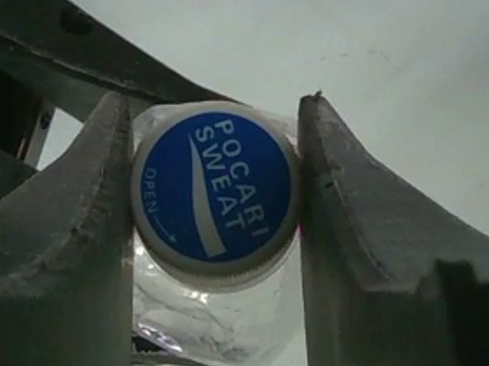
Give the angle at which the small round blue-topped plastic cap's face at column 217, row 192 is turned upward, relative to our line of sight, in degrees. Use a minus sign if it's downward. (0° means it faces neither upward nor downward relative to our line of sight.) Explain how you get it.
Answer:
Normal (right, down, forward): [0.05, -0.26, -0.96]
Result: 15
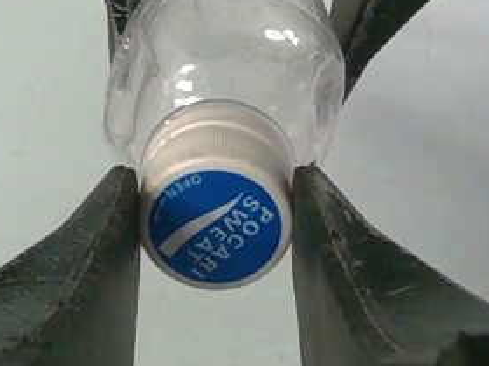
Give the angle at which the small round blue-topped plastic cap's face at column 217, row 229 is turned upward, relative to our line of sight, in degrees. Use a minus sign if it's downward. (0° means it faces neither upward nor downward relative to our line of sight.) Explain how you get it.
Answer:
Normal (right, down, forward): [0.03, 0.38, -0.92]
Result: -26
